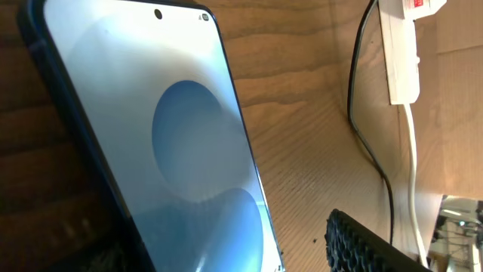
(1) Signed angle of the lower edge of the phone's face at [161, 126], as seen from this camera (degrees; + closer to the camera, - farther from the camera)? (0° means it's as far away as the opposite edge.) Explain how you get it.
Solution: Normal (right, down, forward): [0.72, -0.03, -0.69]
Result: 4
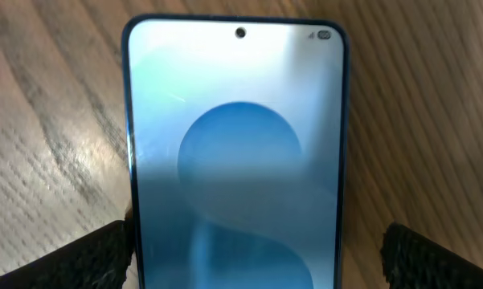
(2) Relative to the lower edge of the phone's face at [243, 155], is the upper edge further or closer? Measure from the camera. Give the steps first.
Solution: Normal (right, down, forward): [0.06, 0.14, -0.99]
Result: closer
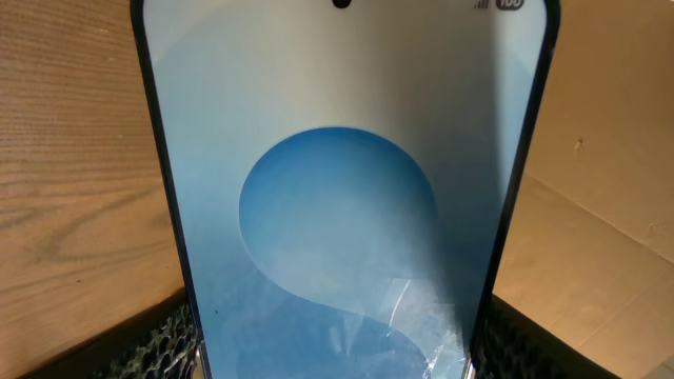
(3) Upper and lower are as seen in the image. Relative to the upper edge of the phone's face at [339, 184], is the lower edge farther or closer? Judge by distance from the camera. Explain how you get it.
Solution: Normal (right, down, forward): [-0.05, 0.38, -0.92]
Result: farther
